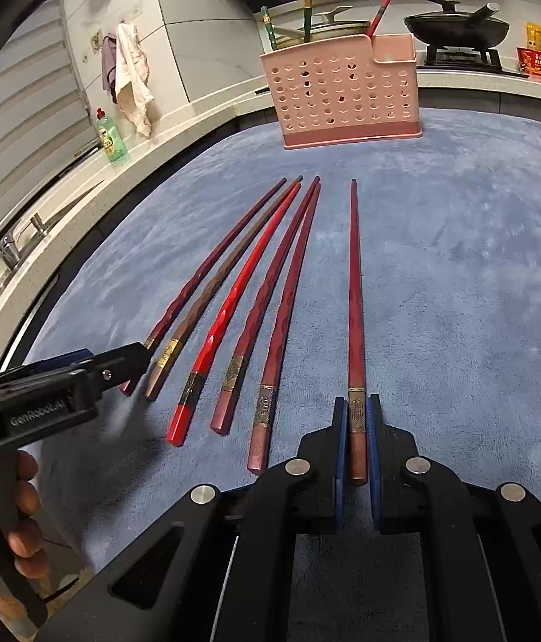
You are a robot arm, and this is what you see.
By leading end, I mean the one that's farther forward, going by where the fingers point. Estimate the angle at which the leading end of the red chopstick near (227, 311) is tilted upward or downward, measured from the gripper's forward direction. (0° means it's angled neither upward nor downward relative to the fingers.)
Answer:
Upward by 39°.
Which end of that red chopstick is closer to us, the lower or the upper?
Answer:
The lower end.
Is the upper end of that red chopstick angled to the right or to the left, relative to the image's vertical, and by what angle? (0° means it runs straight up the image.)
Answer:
To the right by 26°.
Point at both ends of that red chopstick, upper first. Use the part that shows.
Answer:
(298, 184) and (173, 445)
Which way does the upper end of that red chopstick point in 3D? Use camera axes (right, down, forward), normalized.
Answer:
(0.30, -0.78, 0.55)
